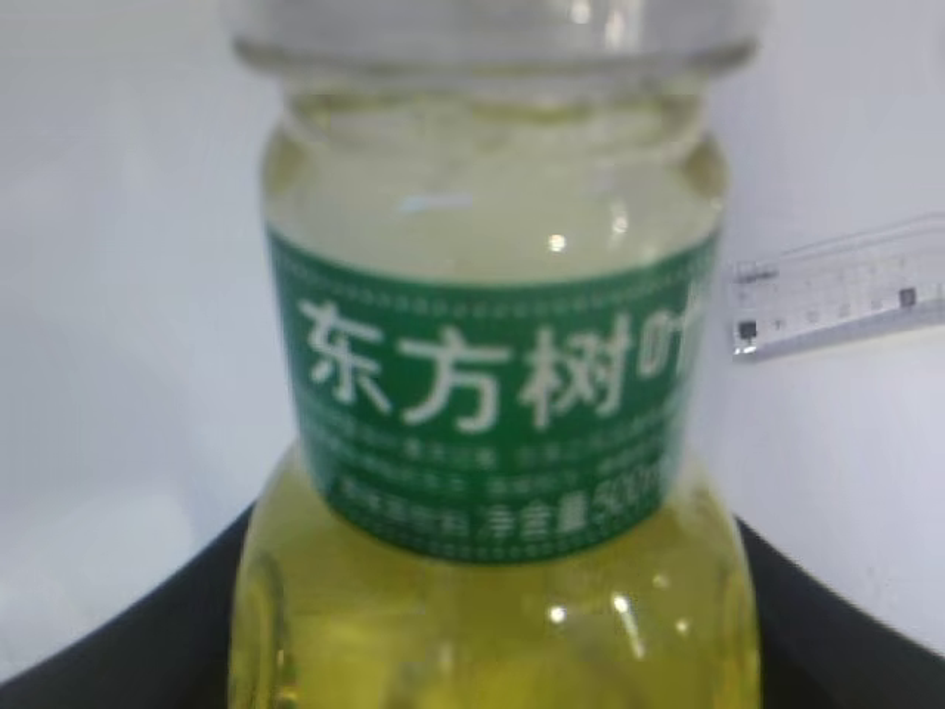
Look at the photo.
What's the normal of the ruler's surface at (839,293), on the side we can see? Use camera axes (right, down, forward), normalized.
x=0.10, y=0.06, z=-0.99
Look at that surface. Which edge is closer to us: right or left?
The left edge.
